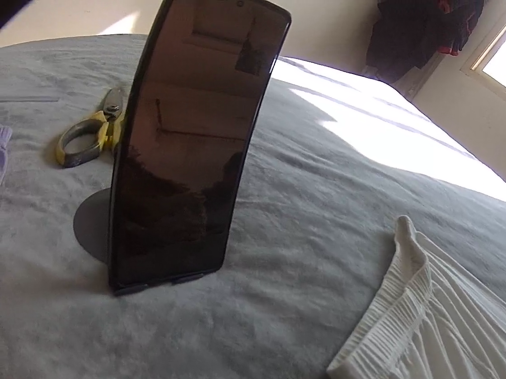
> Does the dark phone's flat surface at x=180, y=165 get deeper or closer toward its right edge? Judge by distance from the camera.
Deeper.
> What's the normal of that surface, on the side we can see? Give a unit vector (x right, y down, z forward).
(0.59, 0.26, -0.76)
